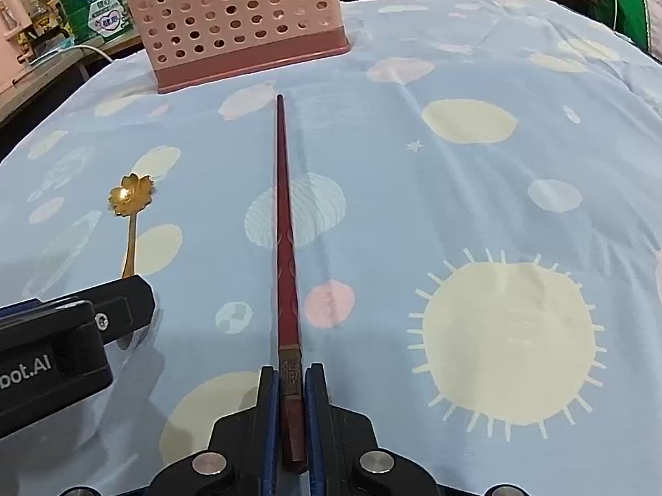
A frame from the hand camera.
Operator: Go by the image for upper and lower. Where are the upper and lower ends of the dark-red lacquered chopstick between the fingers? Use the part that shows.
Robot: (279, 94) and (294, 473)
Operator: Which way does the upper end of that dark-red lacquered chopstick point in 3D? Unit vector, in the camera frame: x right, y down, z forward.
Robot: [-0.10, -0.66, 0.74]
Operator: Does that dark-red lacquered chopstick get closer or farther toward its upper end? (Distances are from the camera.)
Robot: Farther
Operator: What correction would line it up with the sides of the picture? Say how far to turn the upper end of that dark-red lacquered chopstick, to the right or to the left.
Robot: Turn it to the right by 2°
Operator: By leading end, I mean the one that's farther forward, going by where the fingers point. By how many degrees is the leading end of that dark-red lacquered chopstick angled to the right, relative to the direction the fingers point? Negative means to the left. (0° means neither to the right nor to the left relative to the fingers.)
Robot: -3
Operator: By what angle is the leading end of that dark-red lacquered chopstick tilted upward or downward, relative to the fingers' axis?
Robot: Upward by 30°
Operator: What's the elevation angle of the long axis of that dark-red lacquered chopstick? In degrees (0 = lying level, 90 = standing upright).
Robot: 1°
